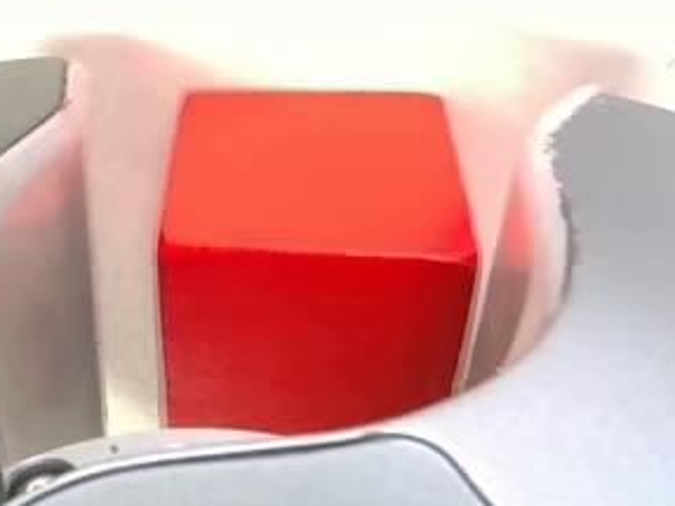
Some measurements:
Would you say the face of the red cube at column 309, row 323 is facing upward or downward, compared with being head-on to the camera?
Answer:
down
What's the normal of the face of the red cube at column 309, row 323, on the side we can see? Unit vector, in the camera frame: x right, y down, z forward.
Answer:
[-0.02, 0.60, -0.80]
